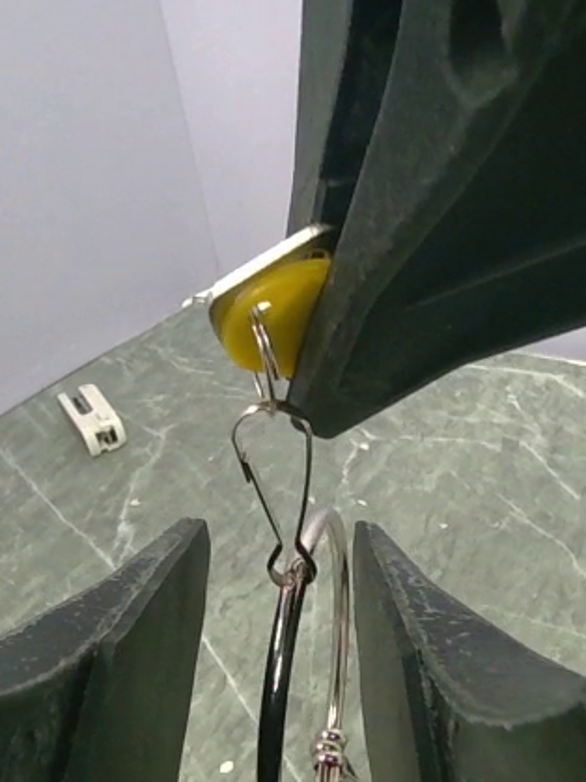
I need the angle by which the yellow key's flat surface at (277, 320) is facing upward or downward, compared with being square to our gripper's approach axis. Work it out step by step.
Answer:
Normal (right, down, forward): x=0.36, y=0.73, z=-0.58
Fingers: x=0.03, y=-0.71, z=0.71
Result: down by 7°
